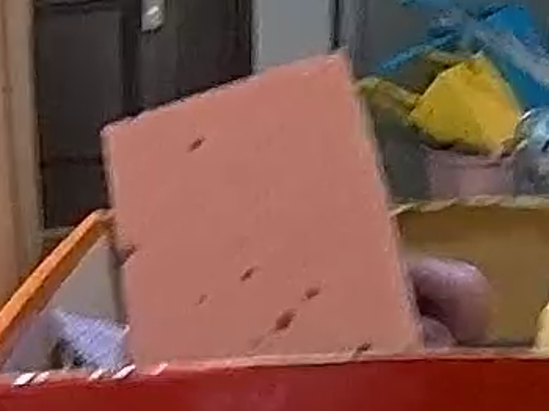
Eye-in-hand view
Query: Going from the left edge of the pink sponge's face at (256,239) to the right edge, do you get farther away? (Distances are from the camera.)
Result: no
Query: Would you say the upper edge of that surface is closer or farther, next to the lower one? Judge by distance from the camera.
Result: farther
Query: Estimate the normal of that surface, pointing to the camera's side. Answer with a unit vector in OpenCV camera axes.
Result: x=-0.29, y=-0.50, z=-0.81
